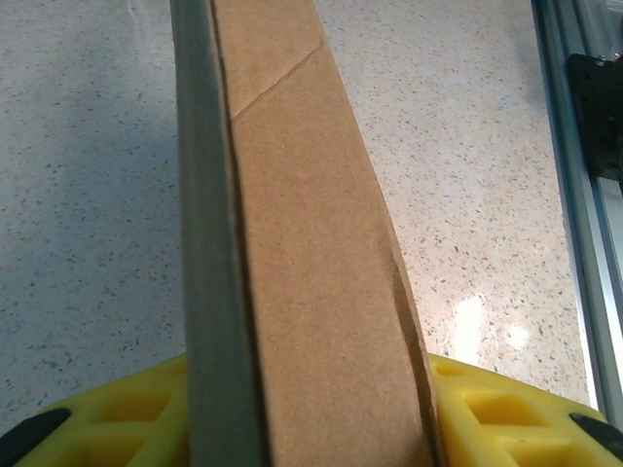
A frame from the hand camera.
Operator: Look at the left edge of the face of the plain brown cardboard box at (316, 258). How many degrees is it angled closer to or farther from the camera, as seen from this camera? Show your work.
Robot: Normal (right, down, forward): (0.32, -0.45, -0.83)
Result: Closer by 21 degrees
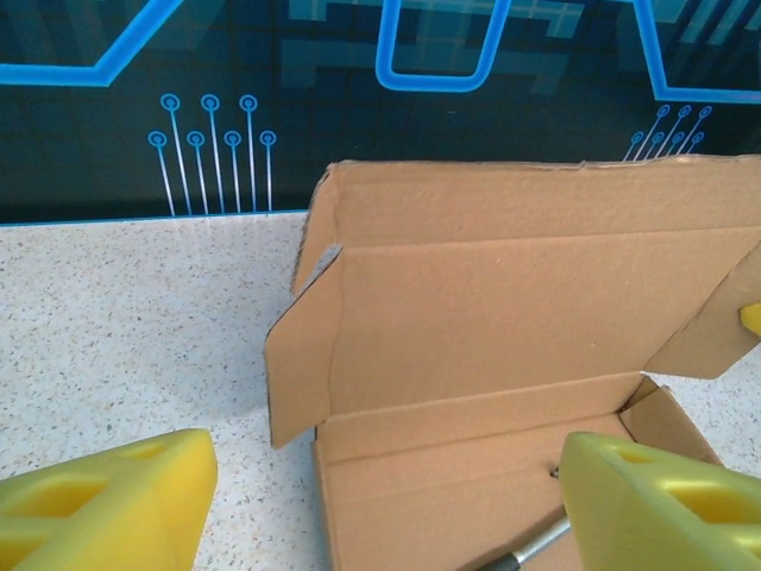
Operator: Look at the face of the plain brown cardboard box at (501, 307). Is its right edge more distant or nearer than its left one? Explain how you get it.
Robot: Normal (right, down, forward): (0.23, 0.70, -0.67)
Result: More distant
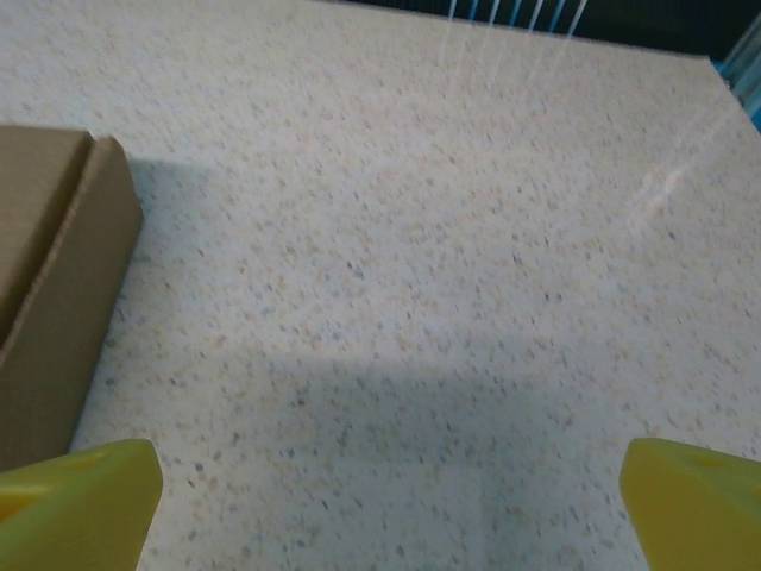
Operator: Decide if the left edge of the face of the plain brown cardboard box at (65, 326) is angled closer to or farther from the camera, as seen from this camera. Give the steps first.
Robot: Normal (right, down, forward): (0.99, 0.06, 0.14)
Result: Closer
